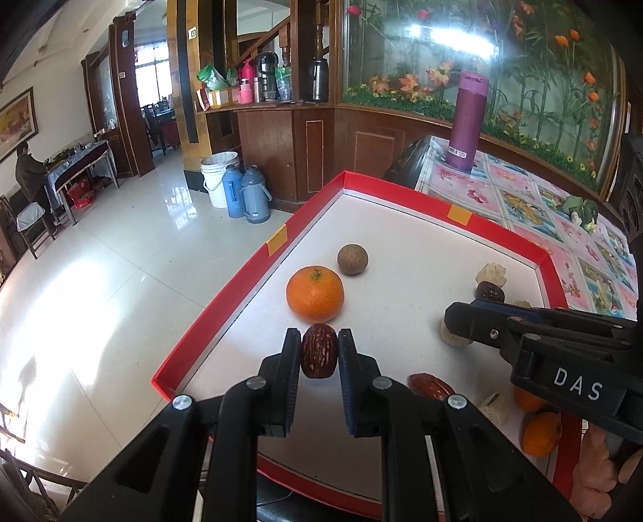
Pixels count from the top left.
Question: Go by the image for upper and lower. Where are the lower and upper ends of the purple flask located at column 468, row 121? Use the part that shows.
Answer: column 457, row 169 and column 474, row 72

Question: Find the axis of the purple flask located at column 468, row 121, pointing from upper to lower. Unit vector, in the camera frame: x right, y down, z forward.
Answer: (-0.01, 0.74, 0.67)

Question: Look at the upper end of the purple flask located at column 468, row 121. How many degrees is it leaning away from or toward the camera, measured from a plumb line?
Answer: 1° away from the camera.

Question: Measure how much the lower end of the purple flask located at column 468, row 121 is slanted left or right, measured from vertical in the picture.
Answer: 10° left.

